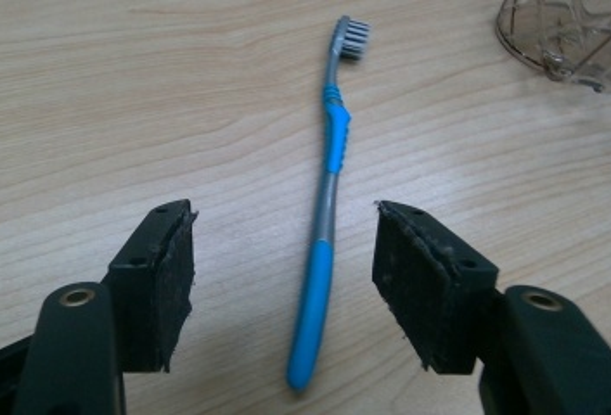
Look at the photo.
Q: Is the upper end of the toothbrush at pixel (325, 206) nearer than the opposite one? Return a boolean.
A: false
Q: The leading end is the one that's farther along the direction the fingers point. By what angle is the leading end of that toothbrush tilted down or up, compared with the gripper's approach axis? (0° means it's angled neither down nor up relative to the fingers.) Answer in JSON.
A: {"direction": "up", "degrees": 44}
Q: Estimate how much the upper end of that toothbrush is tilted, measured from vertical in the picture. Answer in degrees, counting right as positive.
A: 5
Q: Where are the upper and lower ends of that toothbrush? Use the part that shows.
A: (342, 16) and (307, 392)
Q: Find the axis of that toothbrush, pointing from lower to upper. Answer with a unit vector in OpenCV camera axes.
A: (0.10, -0.86, 0.49)
